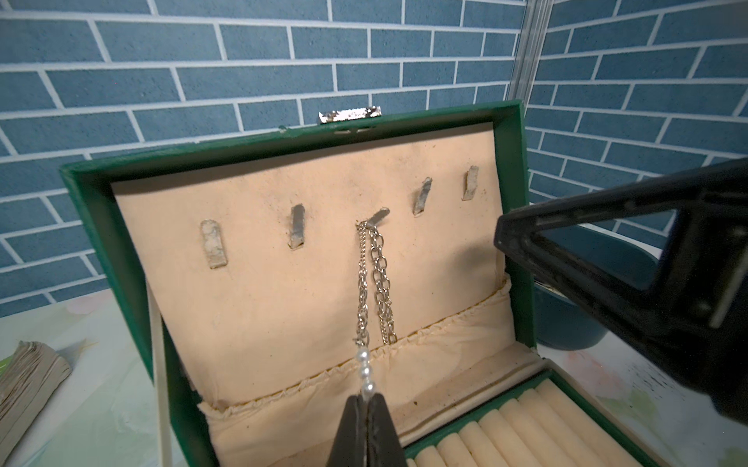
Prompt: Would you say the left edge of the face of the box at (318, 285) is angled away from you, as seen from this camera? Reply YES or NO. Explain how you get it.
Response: Normal (right, down, forward): (0.44, 0.01, -0.90)
Result: NO

